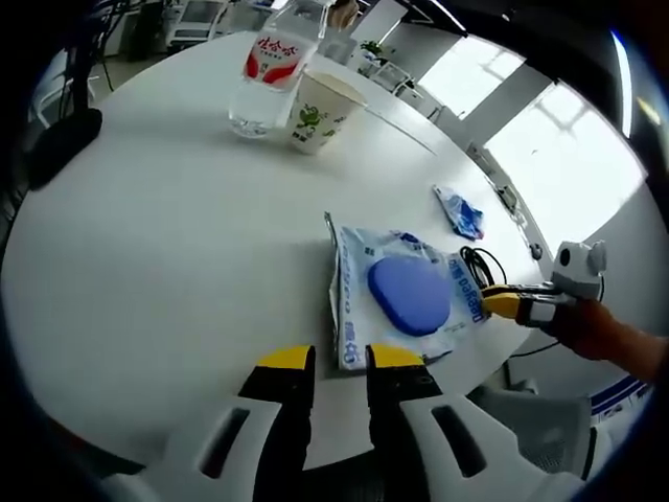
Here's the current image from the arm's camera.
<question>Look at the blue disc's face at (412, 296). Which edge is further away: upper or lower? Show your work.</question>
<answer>Normal (right, down, forward): (0.46, -0.48, -0.75)
Result: Upper.</answer>
